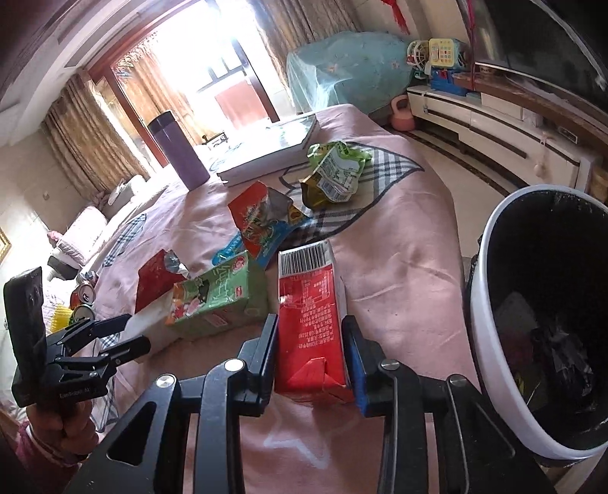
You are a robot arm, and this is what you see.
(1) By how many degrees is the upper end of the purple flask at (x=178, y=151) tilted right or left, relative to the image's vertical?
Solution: 31 degrees left
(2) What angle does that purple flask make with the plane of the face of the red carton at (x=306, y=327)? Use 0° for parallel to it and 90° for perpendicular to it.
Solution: 83 degrees
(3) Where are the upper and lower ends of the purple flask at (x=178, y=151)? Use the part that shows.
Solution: (x=158, y=115) and (x=200, y=186)
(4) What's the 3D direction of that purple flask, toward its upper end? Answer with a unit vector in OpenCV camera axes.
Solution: (-0.37, -0.72, -0.59)
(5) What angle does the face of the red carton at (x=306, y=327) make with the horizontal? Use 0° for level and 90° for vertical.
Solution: 4 degrees
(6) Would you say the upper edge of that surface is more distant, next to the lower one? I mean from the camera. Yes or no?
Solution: yes
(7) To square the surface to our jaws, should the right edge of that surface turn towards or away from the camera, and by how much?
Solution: turn it 18 degrees away from the camera
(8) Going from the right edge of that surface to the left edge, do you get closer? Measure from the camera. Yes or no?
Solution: no
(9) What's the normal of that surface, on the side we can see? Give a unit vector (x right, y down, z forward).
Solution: (-0.31, -0.65, -0.69)
